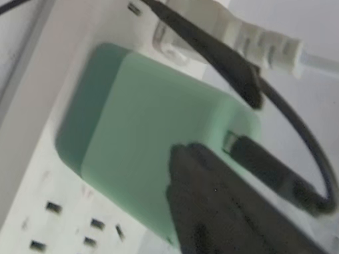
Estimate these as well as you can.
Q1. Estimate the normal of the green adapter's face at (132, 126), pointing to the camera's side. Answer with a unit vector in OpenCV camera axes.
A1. x=-0.37, y=-0.18, z=-0.91

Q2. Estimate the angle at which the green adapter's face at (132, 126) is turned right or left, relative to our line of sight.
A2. 26 degrees left

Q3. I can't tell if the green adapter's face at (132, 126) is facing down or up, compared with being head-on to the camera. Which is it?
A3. up

